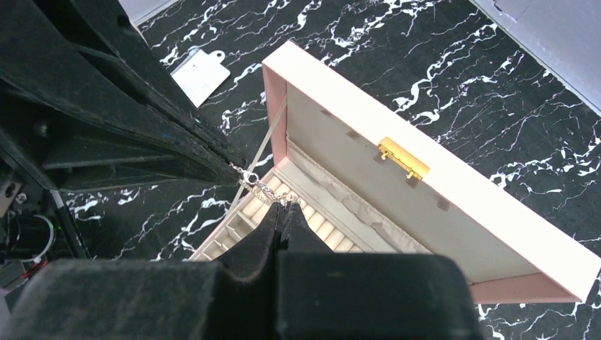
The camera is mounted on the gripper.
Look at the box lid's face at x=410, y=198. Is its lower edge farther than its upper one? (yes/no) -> Yes.
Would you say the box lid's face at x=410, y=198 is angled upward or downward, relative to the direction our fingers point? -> Down.
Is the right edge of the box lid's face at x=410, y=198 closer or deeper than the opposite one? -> Closer.
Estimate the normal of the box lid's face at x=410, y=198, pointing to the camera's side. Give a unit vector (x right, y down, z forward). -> x=-0.66, y=0.70, z=-0.27
